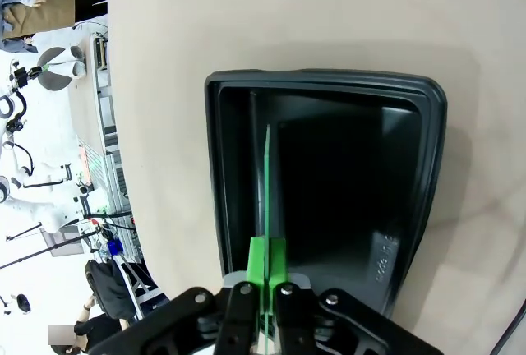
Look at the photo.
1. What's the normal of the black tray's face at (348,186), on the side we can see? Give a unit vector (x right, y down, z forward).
x=-0.72, y=0.27, z=-0.63
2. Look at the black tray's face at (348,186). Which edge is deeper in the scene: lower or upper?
lower
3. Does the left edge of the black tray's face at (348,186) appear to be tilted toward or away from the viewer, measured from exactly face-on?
away
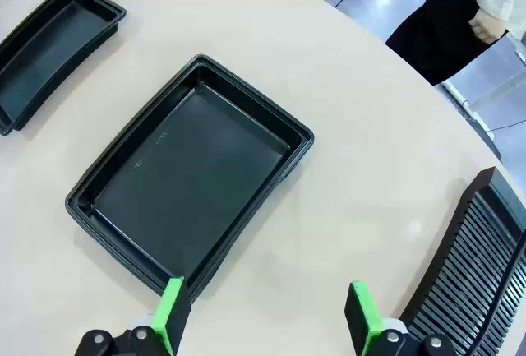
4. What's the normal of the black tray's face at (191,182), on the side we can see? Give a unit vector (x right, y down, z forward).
x=0.17, y=-0.23, z=-0.96
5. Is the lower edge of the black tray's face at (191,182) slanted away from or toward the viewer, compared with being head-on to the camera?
toward
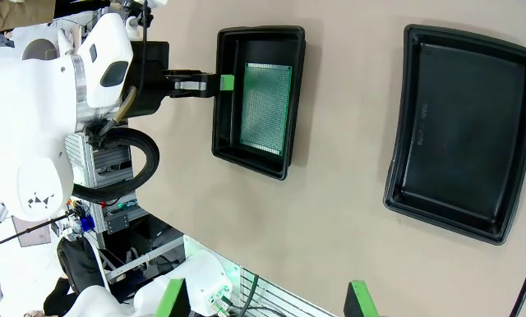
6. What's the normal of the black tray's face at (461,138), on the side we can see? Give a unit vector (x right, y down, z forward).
x=-0.61, y=0.18, z=-0.77
